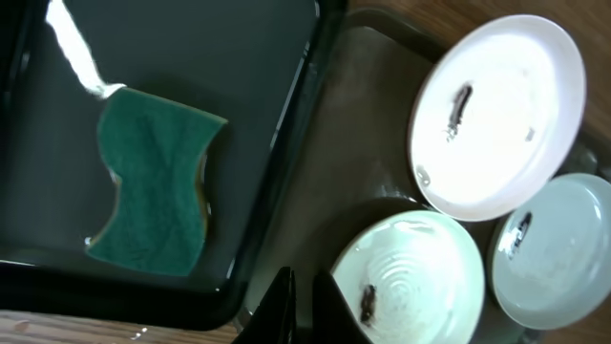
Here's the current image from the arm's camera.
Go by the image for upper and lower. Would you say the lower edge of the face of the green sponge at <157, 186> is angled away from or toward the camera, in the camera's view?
away
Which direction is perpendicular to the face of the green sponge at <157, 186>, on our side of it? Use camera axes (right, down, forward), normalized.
x=0.29, y=0.22, z=-0.93
